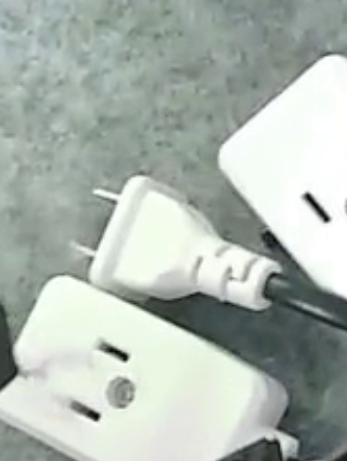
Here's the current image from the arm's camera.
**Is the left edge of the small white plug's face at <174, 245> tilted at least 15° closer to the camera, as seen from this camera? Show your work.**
Normal (right, down, forward): x=-0.60, y=-0.31, z=-0.73
Result: no

